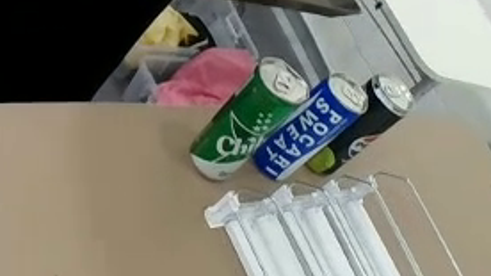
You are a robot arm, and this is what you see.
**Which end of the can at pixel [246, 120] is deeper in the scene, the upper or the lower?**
Lower

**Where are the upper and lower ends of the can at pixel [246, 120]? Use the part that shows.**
[294, 71] and [198, 170]

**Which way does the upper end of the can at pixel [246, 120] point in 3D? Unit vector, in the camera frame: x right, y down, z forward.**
(0.57, -0.57, -0.59)

